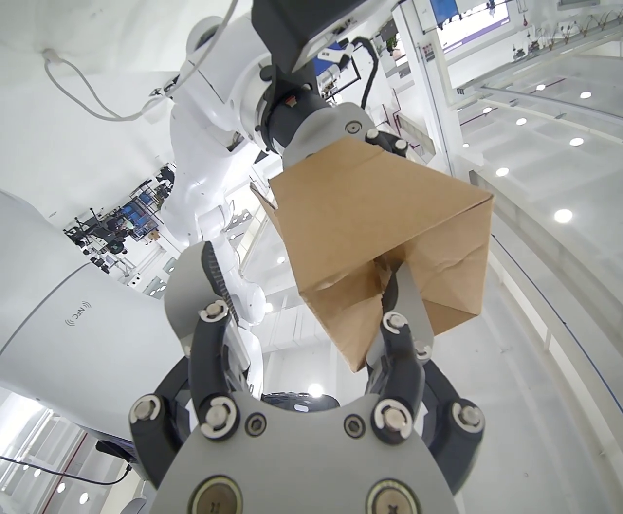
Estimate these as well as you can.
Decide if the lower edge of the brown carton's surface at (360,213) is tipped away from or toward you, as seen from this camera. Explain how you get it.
Normal (right, down, forward): (-0.34, -0.64, -0.69)
Result: toward me

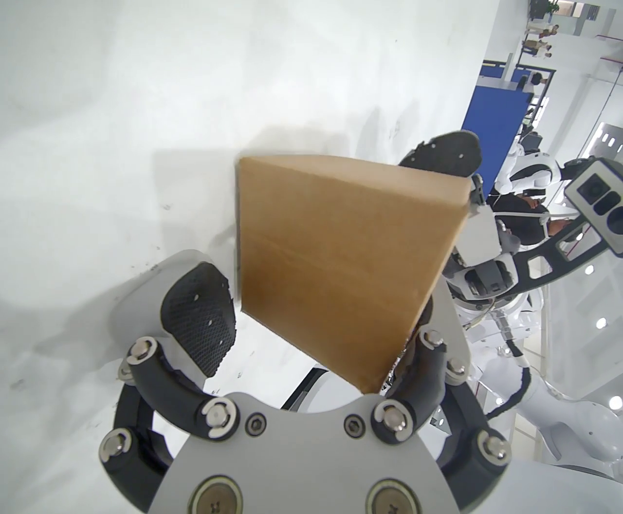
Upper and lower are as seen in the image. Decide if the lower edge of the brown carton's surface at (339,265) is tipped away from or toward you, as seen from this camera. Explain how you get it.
Normal (right, down, forward): (-0.49, 0.30, -0.82)
Result: away from me

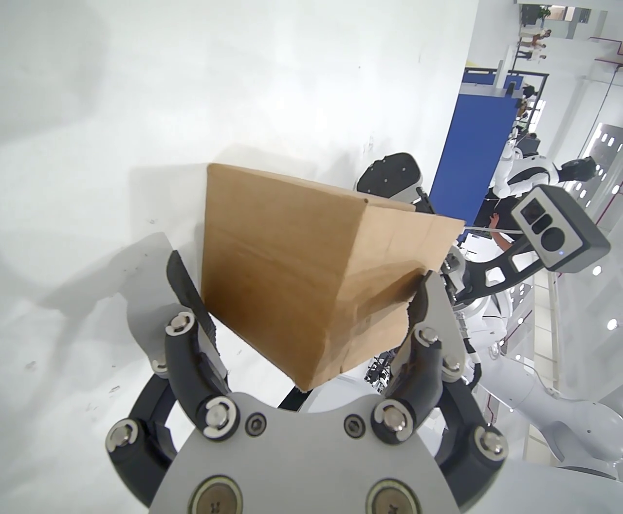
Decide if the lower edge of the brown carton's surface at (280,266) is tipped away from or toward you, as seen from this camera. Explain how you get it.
Normal (right, down, forward): (-0.52, 0.20, -0.83)
Result: away from me

